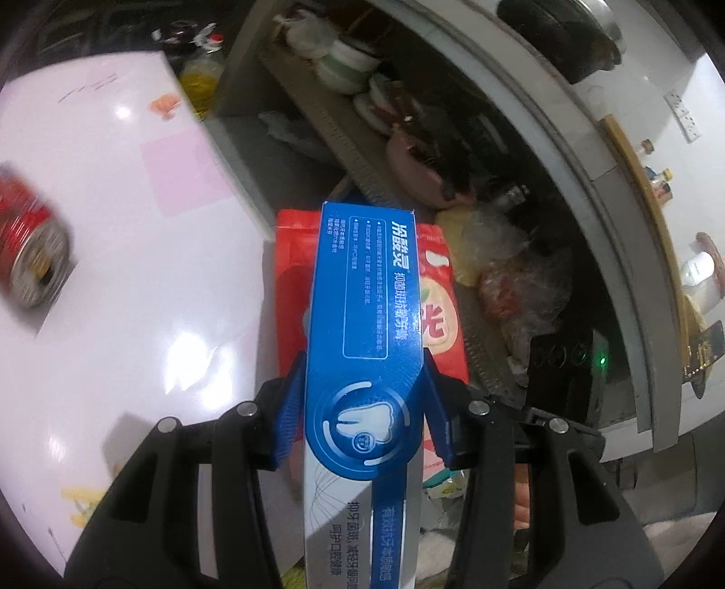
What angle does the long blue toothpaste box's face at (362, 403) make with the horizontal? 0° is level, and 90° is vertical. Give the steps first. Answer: Normal (right, down, forward): (0.15, -0.36, -0.92)
Up: (0.57, -0.38, -0.72)
Result: 27 deg
